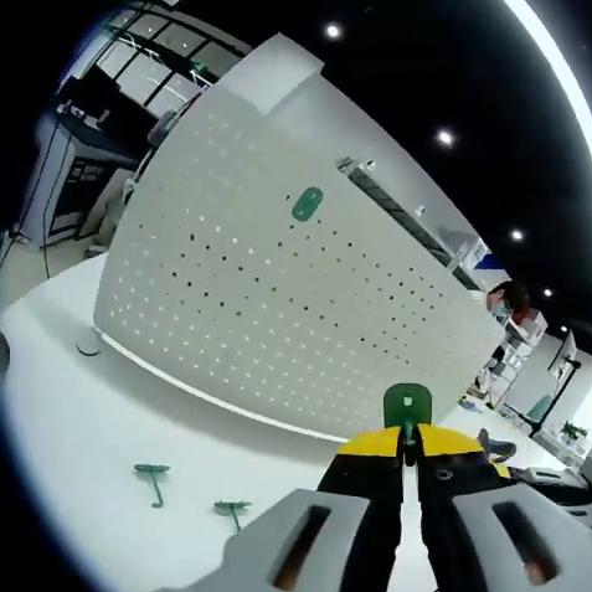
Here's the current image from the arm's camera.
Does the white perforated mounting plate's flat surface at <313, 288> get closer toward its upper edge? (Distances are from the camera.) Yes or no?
yes
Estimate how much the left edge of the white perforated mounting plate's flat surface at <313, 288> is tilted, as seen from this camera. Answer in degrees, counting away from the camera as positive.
-11
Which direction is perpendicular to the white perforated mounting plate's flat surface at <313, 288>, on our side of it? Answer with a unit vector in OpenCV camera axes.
(0.13, 0.30, -0.94)
